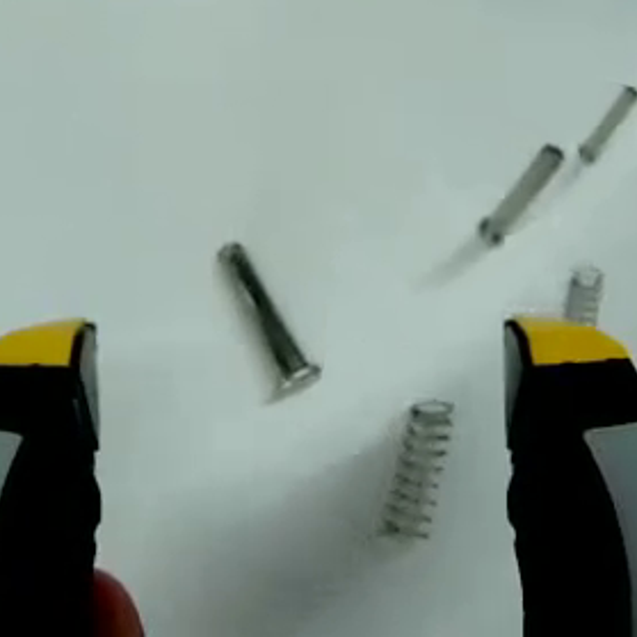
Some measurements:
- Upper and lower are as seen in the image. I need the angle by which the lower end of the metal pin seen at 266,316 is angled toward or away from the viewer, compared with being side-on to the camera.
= 18° toward the viewer
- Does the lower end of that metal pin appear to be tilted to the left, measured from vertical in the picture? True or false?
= False
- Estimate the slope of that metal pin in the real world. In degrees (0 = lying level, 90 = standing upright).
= 1°
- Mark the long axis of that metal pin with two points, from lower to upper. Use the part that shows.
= 305,386 and 229,244
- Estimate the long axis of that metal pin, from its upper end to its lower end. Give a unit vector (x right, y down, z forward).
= [0.49, 0.84, -0.25]
